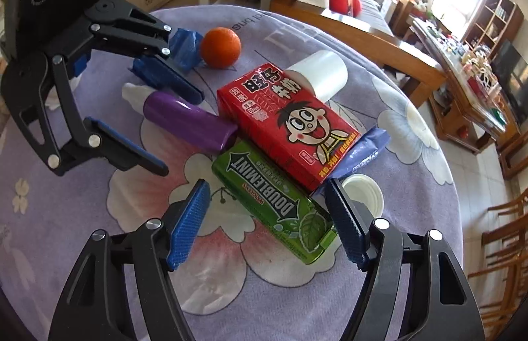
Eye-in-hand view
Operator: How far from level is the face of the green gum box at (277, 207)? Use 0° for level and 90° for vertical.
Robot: 2°
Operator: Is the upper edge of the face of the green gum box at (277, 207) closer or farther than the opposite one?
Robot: farther
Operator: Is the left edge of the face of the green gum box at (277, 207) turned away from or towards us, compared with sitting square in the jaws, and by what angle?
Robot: 4° towards us
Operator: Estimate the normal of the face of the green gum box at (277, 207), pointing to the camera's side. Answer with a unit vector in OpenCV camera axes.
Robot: x=0.06, y=-0.35, z=-0.93
